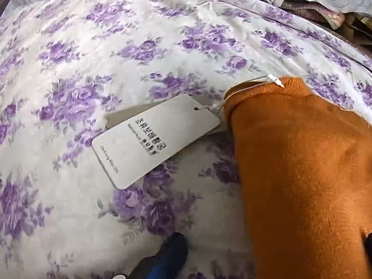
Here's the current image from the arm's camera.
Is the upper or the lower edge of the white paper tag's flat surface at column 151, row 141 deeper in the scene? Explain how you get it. Normal (right, down, forward): [0.10, -0.65, -0.75]
Result: The upper edge.
